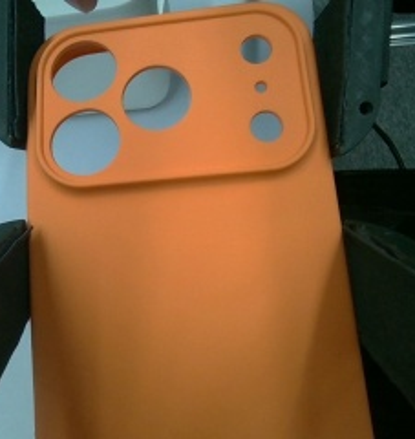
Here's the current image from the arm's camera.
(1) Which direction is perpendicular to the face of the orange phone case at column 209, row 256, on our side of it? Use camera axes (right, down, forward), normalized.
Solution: [0.10, -0.17, -0.98]
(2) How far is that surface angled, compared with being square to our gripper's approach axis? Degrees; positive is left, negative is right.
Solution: 4
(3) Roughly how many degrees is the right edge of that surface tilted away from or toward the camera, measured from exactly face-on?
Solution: away by 6 deg
